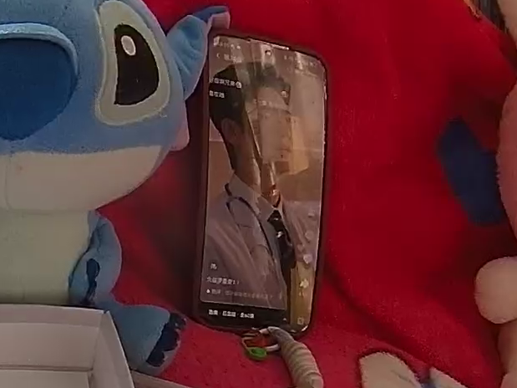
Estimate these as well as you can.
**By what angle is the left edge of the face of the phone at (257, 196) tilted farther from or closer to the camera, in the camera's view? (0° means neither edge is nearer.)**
23 degrees closer to the camera

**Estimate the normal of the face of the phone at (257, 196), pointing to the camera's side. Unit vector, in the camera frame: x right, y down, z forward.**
x=0.39, y=0.02, z=-0.92

